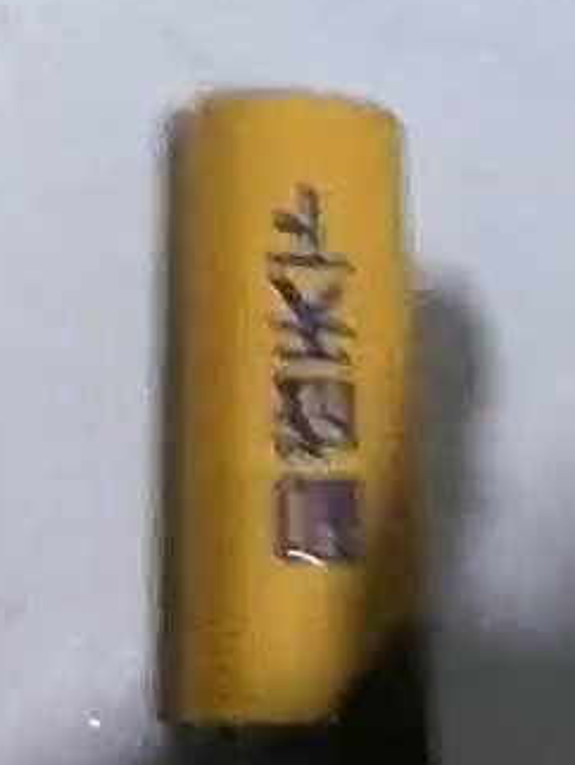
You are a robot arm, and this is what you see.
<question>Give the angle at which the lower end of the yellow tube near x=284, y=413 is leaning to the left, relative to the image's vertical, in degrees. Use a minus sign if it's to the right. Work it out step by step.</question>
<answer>Ends: lower x=291, y=729; upper x=279, y=93
Result: -1</answer>
